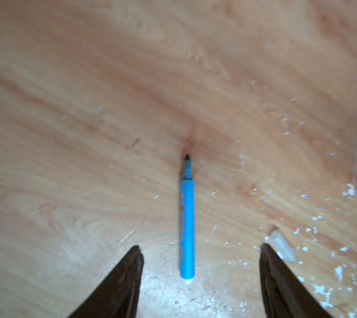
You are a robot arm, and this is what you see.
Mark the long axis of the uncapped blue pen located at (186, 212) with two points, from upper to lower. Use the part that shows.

(186, 154) and (187, 280)

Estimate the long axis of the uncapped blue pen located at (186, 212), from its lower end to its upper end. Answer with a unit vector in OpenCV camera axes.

x=0.00, y=-1.00, z=0.09

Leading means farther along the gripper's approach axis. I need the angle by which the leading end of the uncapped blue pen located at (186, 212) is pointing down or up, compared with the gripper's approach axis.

57 deg up

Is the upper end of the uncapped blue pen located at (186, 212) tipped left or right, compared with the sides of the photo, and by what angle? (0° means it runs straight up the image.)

0 deg

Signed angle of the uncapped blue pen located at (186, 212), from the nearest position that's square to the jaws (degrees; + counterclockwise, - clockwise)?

1

